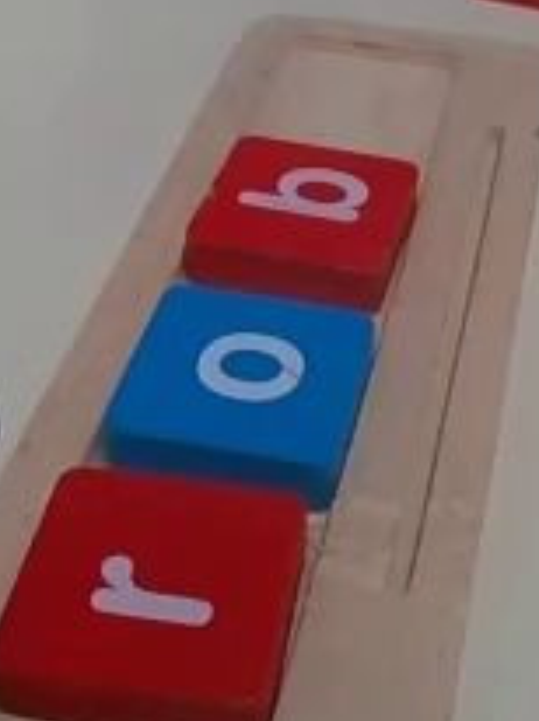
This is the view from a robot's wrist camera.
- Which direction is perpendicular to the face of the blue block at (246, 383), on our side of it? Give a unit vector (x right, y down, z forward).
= x=0.02, y=-0.75, z=-0.66
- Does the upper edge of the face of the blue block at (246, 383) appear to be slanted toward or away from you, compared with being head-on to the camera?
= away
